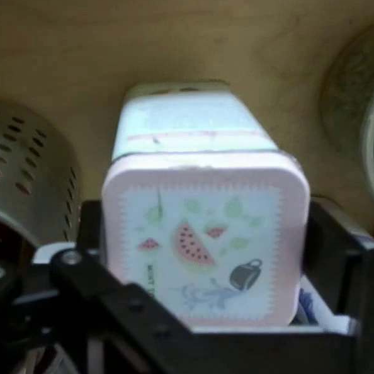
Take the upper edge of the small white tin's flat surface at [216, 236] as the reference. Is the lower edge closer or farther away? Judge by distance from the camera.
farther away

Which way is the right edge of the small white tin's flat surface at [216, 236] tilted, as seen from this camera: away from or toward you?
away

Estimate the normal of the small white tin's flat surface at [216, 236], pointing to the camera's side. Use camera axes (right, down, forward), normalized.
(0.10, 0.39, -0.92)

